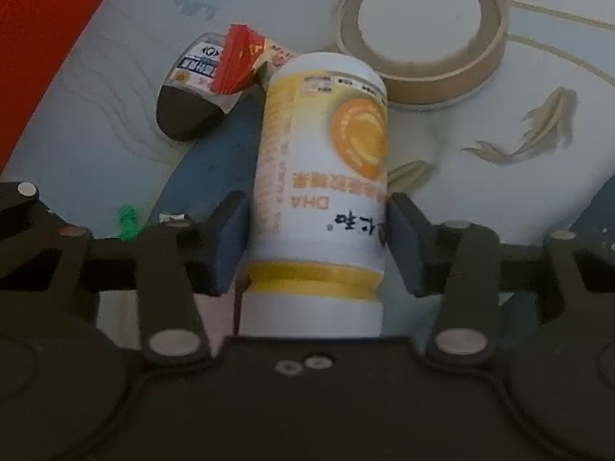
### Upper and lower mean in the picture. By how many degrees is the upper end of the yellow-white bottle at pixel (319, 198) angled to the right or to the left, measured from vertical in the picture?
3 degrees right

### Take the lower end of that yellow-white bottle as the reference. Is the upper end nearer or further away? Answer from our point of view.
further away

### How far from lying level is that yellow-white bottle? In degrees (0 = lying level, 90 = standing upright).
4 degrees

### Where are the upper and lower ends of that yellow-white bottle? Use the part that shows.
(327, 52) and (310, 343)

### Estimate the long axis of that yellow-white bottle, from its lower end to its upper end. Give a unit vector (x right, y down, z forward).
(0.06, -0.98, 0.18)

